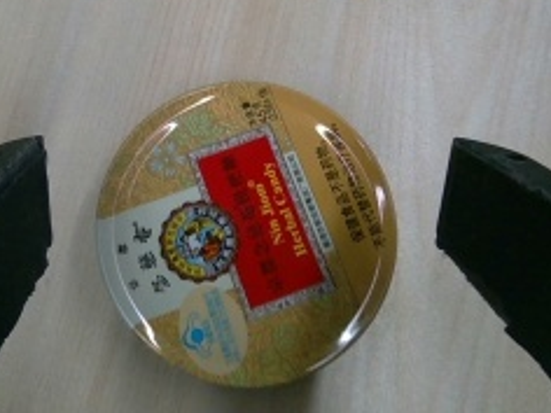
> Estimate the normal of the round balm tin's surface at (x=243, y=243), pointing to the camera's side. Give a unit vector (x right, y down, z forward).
x=0.14, y=-0.09, z=-0.99
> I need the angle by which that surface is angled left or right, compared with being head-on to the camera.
Right by 5 degrees.
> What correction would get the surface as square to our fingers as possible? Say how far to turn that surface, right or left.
0 degrees.
